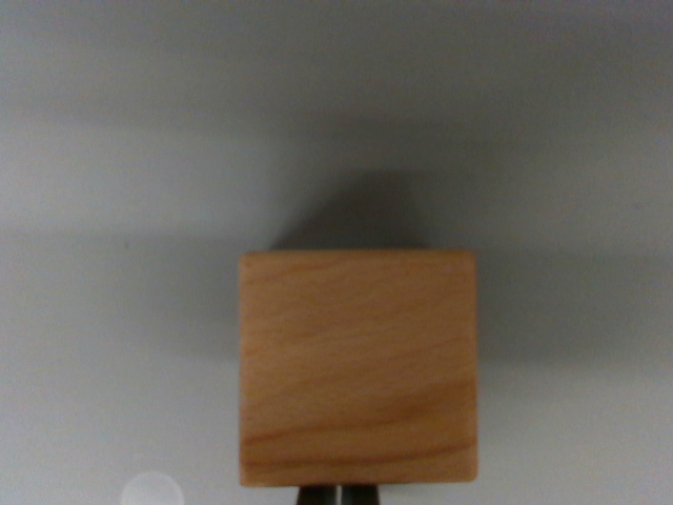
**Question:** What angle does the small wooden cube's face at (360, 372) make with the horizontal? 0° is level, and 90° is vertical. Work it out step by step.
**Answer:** Normal (right, down, forward): [-0.02, -0.02, -1.00]
Up: [0.01, 0.04, -1.00]
Result: 4°

